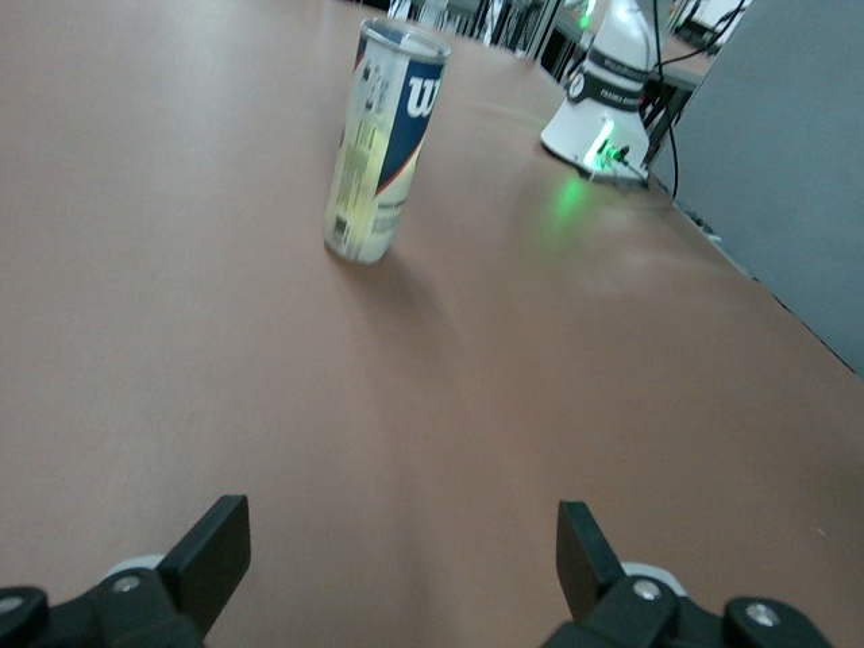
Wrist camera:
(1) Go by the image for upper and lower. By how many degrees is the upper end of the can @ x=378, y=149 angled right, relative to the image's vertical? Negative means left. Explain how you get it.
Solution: Ends: upper x=407, y=24; lower x=353, y=260
Result: 13
